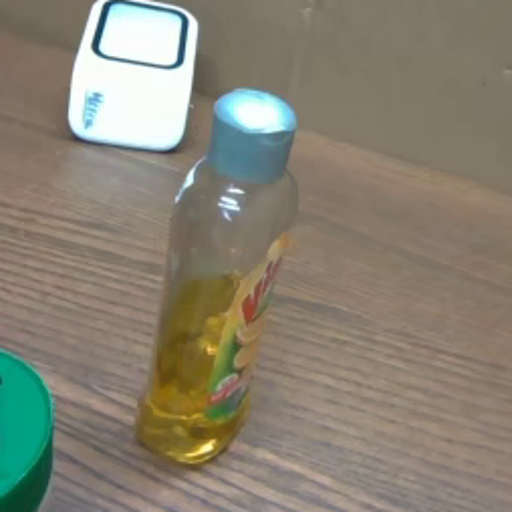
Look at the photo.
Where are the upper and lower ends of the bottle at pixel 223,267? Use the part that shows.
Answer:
261,91 and 182,462
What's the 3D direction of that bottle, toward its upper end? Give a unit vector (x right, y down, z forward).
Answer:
[0.19, -0.86, -0.48]
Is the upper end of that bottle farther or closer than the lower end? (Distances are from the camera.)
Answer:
Closer
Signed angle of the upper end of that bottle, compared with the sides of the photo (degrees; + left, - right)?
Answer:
-12
